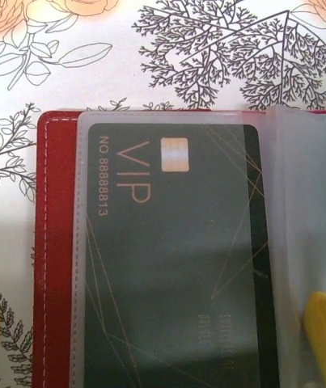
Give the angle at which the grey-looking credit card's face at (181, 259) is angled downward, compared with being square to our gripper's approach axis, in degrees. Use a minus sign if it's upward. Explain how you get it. Normal (right, down, forward): x=0.10, y=-0.22, z=-0.97
Fingers: x=-0.05, y=-0.43, z=0.90
Result: -38
